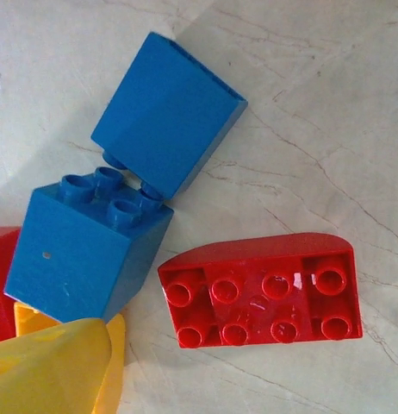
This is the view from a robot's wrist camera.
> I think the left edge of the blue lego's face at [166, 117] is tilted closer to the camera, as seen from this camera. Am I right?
no
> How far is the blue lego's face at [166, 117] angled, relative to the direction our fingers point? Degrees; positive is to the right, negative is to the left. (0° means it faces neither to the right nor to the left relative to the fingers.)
-7
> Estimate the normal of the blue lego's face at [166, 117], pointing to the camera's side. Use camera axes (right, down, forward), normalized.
[-0.33, 0.28, -0.90]
